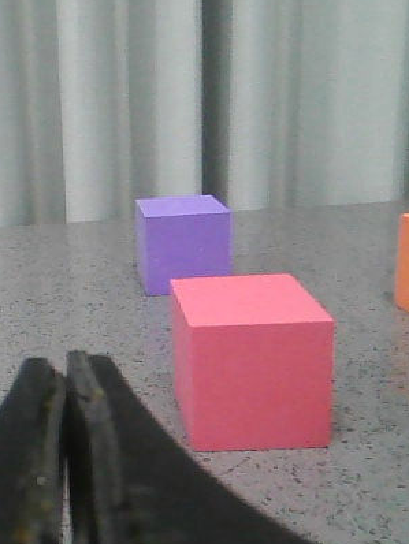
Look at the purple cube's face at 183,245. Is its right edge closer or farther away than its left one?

Farther away

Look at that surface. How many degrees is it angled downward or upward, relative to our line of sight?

18 degrees down

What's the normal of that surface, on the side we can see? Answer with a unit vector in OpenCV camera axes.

[0.24, 0.33, -0.91]

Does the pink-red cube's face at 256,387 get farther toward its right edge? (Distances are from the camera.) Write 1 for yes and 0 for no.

1

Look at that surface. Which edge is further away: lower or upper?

Lower

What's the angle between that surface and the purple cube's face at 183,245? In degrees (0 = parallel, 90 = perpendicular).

5 degrees

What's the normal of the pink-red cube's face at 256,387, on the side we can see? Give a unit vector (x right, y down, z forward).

[0.16, 0.33, -0.93]

